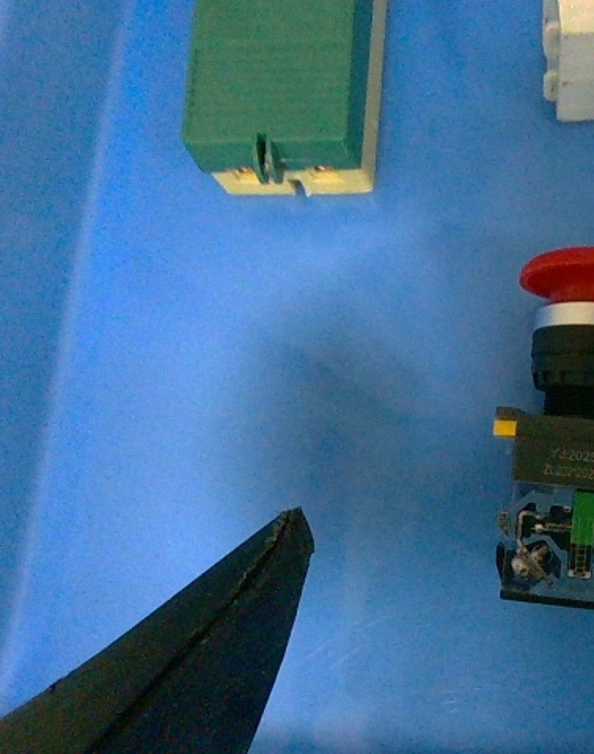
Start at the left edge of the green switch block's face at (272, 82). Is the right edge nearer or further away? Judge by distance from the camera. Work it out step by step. Normal (right, down, forward): (-0.34, -0.18, -0.92)
Result: Nearer.
